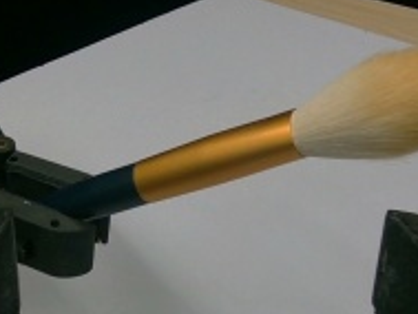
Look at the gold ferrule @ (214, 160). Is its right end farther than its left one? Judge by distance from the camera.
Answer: no
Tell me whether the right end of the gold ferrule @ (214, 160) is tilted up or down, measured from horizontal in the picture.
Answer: up
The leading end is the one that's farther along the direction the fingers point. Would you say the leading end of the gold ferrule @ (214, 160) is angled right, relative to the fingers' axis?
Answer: no
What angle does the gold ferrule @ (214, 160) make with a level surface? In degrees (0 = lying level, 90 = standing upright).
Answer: 21 degrees
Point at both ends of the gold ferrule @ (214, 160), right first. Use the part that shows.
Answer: (297, 134) and (135, 185)
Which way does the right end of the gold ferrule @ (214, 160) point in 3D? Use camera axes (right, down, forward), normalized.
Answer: [0.87, -0.28, -0.40]
